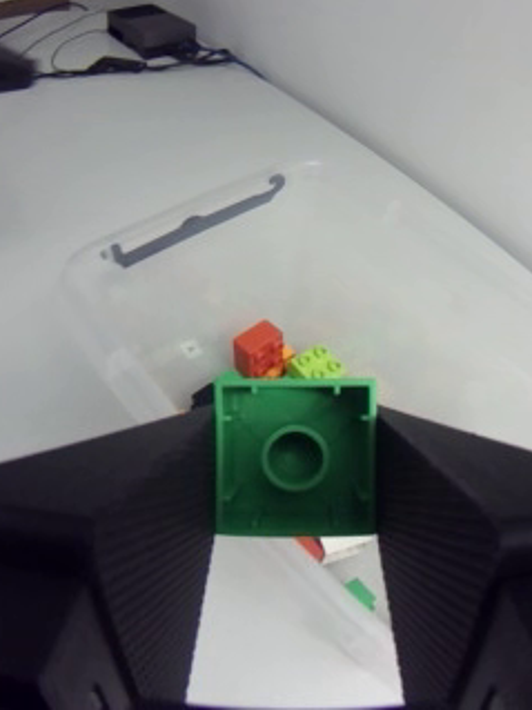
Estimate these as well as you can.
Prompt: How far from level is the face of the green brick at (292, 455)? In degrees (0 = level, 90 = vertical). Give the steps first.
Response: Normal (right, down, forward): (-0.11, -0.06, -0.99)
Up: (0.06, -0.60, -0.80)
Result: 35°

